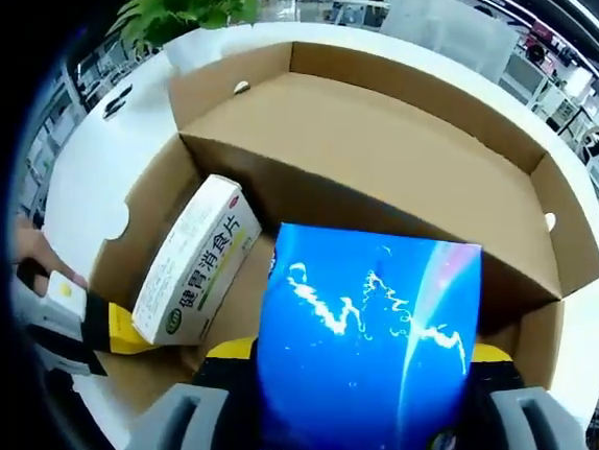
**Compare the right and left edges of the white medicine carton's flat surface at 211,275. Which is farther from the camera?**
The right edge

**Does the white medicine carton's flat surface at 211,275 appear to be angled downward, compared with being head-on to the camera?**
Yes

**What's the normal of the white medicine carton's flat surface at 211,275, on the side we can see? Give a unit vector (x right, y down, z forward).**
(0.85, 0.40, -0.34)

